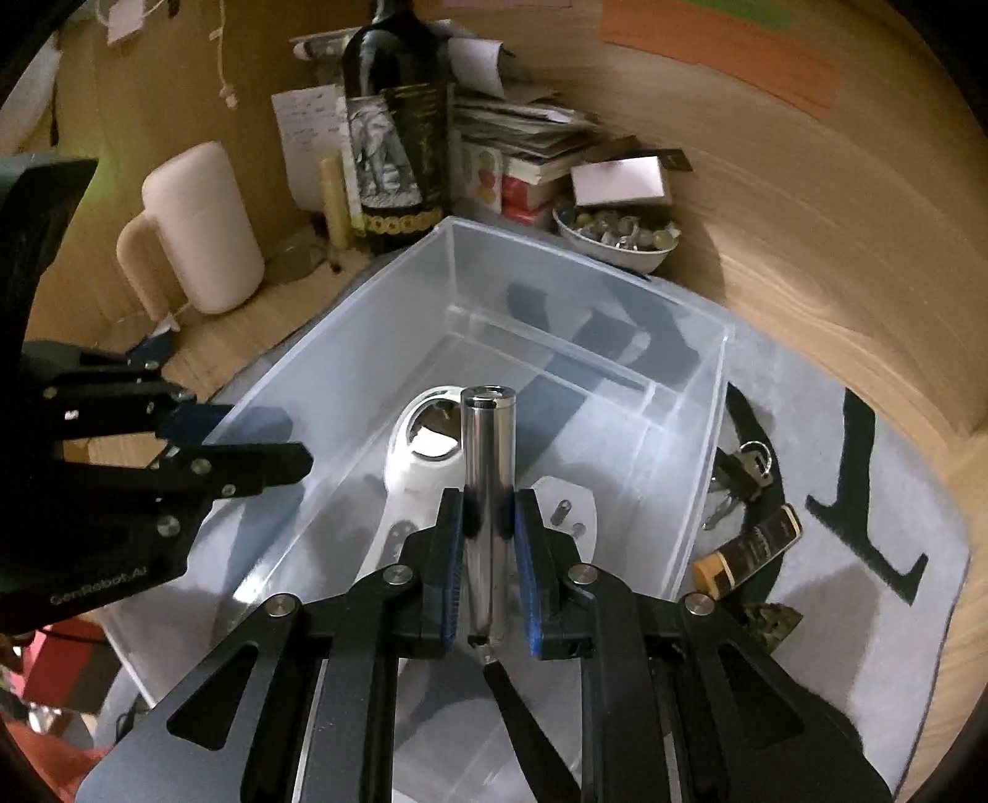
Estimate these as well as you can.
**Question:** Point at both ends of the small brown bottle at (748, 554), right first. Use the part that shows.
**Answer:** (797, 514) and (696, 590)

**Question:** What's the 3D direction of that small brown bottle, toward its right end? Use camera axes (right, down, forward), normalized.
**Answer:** x=0.94, y=-0.26, z=0.22

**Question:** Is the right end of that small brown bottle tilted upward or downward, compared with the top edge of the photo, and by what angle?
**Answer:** upward by 37°

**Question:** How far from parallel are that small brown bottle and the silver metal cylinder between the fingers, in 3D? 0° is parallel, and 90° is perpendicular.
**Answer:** 77°

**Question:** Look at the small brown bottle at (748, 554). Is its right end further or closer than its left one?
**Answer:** further

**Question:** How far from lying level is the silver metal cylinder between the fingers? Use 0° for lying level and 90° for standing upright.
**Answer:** 47°

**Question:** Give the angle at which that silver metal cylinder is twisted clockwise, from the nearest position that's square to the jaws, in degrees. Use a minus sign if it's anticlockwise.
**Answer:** 0

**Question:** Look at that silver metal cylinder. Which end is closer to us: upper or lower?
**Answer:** the upper end

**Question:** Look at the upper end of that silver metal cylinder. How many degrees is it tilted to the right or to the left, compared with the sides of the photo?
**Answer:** to the right by 1°

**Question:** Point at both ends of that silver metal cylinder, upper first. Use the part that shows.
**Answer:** (489, 385) and (486, 655)

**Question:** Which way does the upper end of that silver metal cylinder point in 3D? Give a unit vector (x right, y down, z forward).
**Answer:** x=0.01, y=-0.98, z=-0.19

